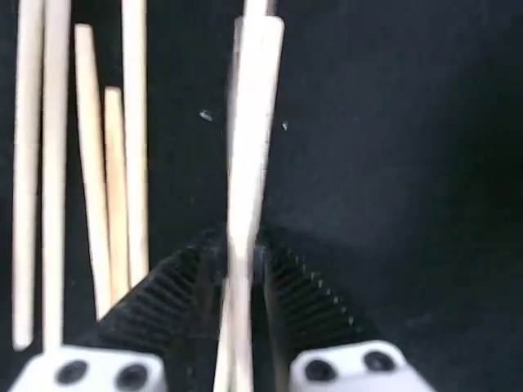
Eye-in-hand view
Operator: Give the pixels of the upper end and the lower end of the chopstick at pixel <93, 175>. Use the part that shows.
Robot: <82, 25> and <104, 317>
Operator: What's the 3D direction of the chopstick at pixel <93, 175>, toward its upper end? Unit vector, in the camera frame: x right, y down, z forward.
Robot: (0.07, -0.94, -0.33)
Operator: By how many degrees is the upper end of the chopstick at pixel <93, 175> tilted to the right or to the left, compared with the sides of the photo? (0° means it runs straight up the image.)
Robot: 4° left.
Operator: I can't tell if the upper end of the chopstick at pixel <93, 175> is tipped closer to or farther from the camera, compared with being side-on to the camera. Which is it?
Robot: Closer.
